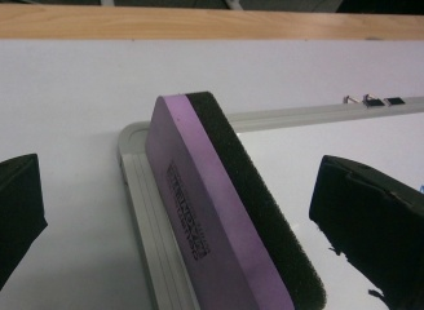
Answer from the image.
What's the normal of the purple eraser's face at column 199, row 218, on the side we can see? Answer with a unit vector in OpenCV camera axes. x=-0.84, y=0.14, z=-0.52
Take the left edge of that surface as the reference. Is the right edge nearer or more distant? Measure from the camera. nearer
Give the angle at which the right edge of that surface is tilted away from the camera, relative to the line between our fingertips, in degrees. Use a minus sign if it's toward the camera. -69
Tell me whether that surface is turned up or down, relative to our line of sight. down
